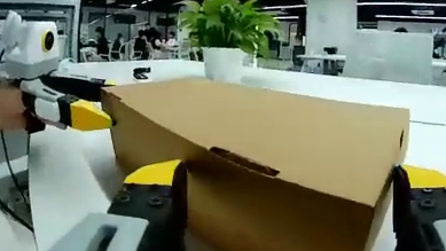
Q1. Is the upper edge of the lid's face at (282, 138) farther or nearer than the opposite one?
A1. Farther

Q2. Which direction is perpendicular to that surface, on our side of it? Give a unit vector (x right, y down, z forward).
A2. [-0.03, -0.94, -0.35]

